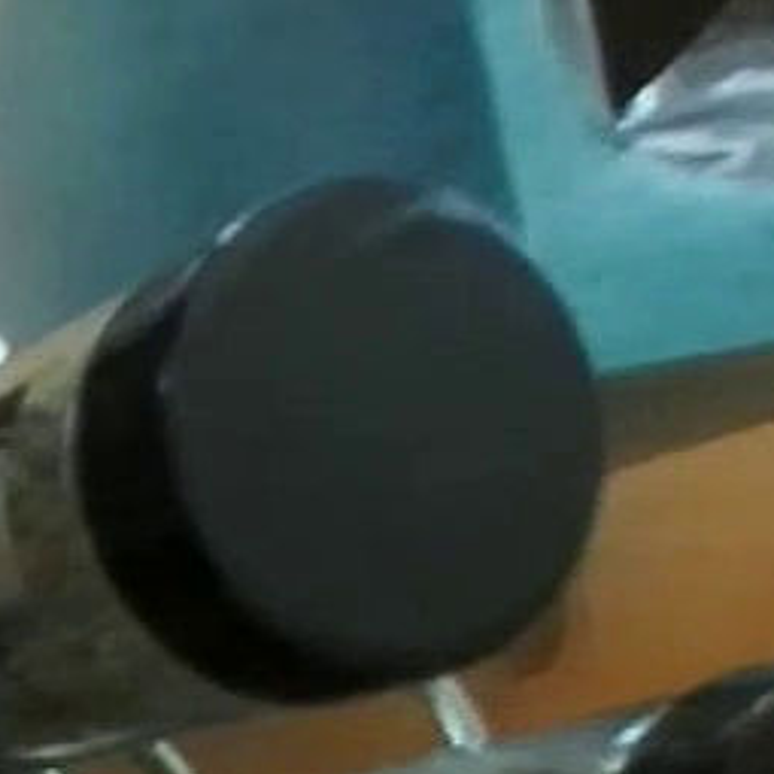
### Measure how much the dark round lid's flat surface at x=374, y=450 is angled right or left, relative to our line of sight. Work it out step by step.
Normal (right, down, forward): x=0.59, y=-0.30, z=-0.75
Result: 38 degrees right

